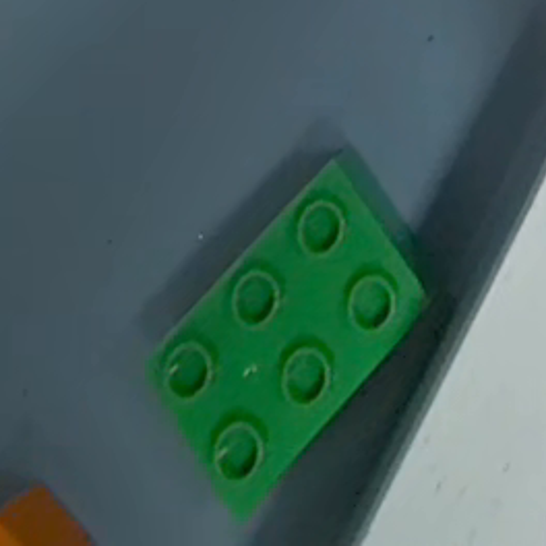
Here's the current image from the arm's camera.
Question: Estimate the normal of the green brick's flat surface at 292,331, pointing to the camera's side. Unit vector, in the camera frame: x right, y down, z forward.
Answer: x=-0.27, y=0.12, z=-0.95

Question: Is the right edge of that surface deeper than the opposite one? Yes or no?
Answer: No

